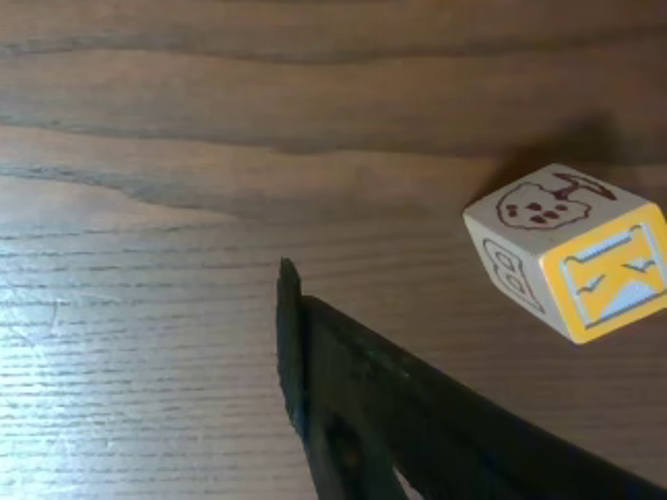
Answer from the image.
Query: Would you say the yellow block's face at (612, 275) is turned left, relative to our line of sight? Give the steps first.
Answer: Normal (right, down, forward): [0.41, 0.42, -0.81]
Result: No.
